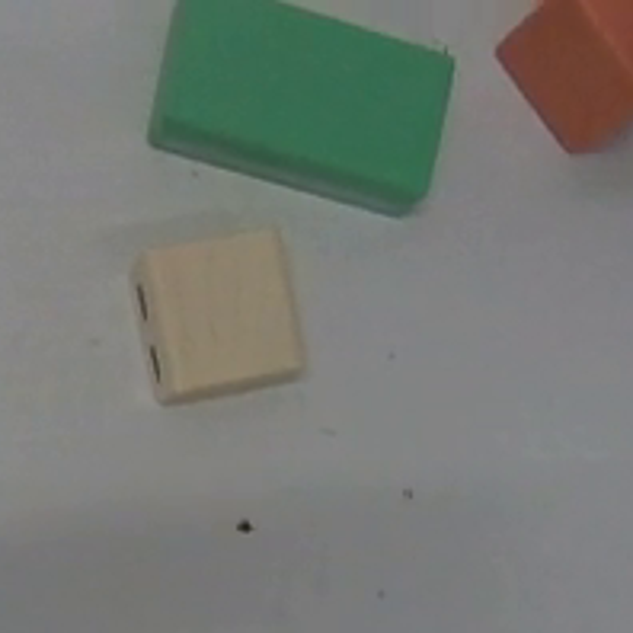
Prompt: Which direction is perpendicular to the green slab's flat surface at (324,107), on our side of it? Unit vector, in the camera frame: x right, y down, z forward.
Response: x=0.36, y=-0.20, z=-0.91

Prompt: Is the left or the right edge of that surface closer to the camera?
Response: The left edge.

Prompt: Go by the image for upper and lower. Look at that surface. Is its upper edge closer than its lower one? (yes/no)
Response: No.

